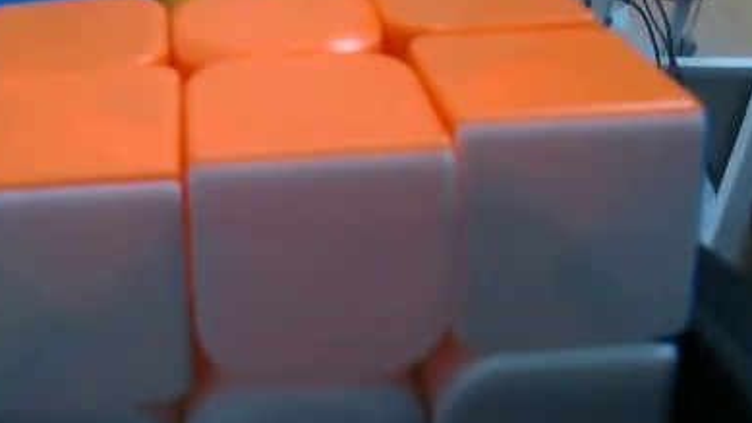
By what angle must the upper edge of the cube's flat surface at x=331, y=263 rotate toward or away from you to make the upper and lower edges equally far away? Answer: turn it away from me by 29°
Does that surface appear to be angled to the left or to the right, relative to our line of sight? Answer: right
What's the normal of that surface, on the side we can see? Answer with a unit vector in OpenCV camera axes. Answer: x=0.16, y=0.45, z=-0.88
